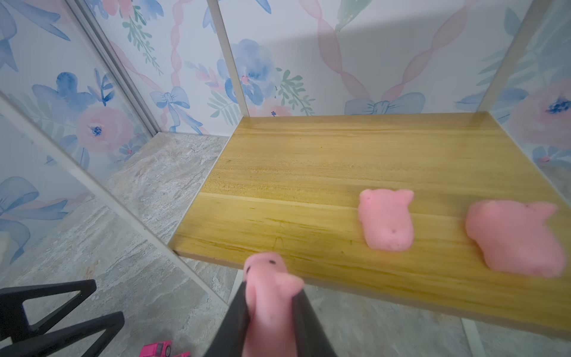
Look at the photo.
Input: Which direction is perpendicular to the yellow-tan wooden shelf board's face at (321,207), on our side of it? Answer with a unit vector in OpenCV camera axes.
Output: x=-0.11, y=-0.69, z=-0.71
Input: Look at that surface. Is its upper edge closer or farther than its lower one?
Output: Farther
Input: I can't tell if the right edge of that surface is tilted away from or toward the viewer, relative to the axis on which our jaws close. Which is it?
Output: Toward the viewer
